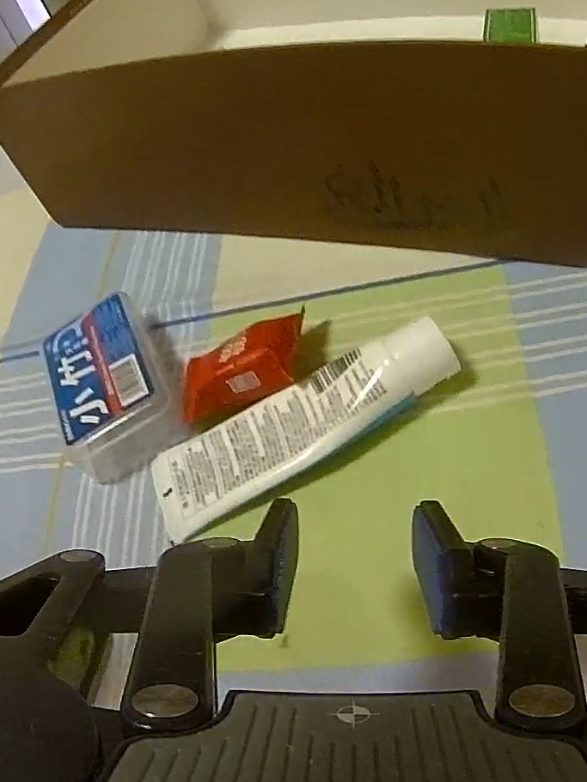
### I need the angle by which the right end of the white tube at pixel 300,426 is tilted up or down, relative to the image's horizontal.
31° up.

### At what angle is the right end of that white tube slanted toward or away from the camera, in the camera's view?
16° toward.

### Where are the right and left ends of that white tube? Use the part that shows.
447,337 and 153,513

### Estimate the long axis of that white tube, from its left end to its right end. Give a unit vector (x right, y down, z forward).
(0.83, -0.51, -0.24)

